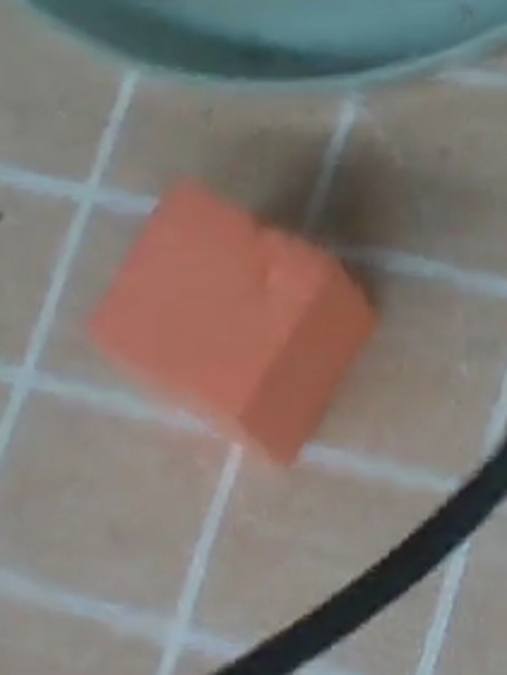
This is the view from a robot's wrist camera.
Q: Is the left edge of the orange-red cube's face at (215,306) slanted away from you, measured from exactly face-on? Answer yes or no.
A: yes
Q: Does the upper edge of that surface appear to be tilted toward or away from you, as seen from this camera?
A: away from me
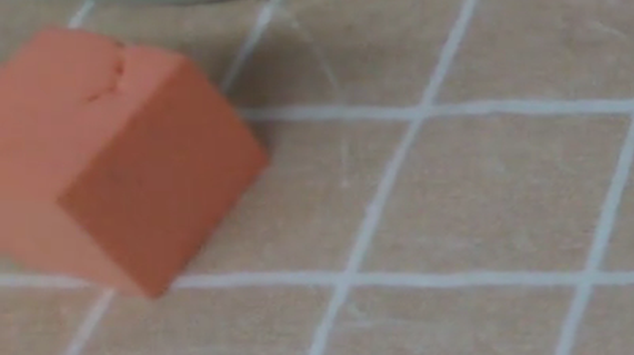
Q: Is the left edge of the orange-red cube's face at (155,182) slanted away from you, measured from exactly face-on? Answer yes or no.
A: no
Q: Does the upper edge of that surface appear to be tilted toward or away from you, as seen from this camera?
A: toward me
